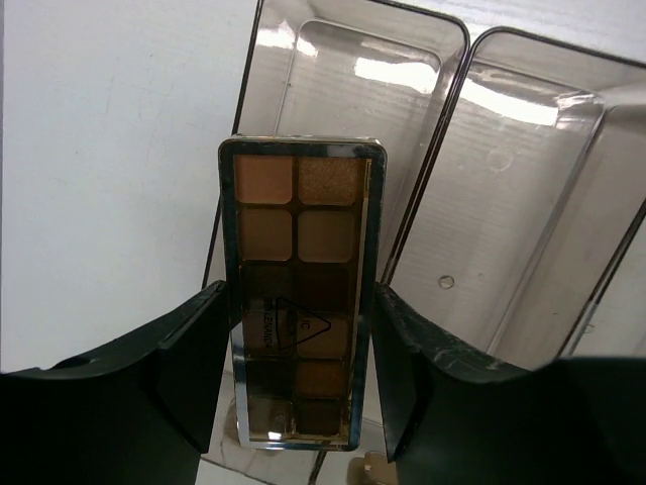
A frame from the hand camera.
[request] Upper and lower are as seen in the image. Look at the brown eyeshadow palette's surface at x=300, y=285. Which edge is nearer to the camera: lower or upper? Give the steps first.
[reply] Normal (right, down, forward): (-0.01, 0.33, -0.94)
Result: Upper
